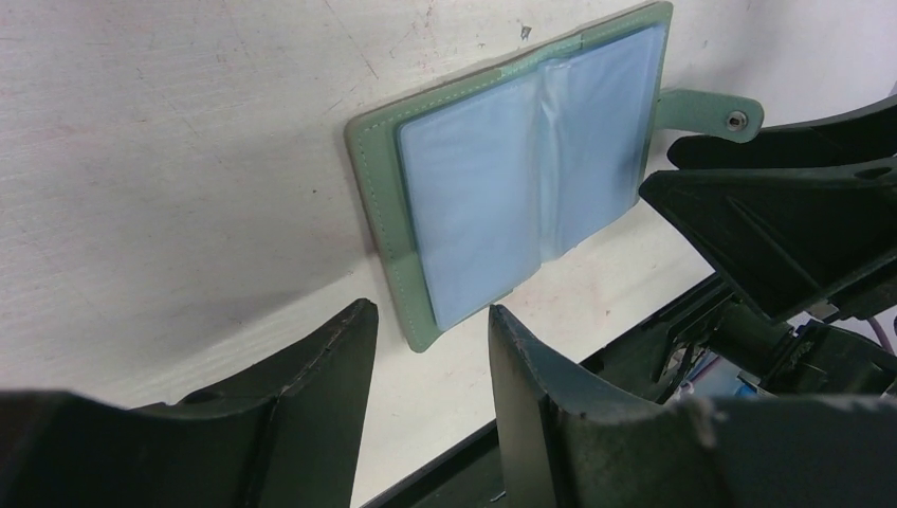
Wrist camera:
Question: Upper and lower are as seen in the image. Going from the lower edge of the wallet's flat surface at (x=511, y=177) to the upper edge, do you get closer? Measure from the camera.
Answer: Yes.

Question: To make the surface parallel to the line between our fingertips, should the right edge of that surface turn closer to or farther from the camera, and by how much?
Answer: Turn it 36° closer to the camera.

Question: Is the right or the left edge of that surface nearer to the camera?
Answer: Left.

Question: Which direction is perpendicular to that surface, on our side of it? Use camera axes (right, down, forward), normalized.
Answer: [0.58, 0.42, -0.70]

